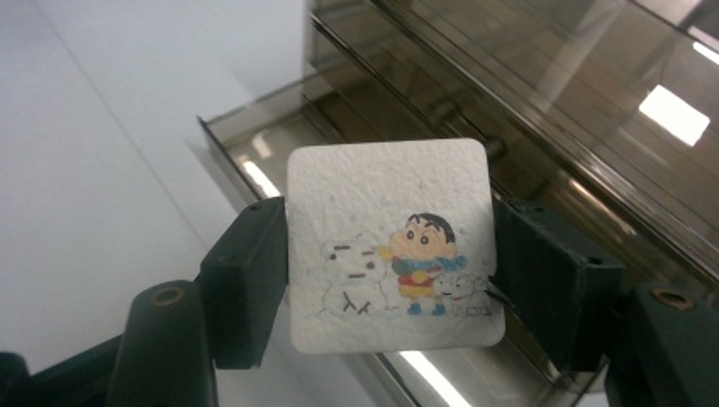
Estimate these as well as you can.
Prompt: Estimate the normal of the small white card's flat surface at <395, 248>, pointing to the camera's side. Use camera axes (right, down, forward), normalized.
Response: [-0.01, -0.13, -0.99]

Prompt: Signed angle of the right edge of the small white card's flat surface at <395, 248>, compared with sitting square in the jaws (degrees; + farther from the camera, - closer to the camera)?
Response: -1

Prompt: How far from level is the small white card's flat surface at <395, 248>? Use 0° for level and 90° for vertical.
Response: 25 degrees

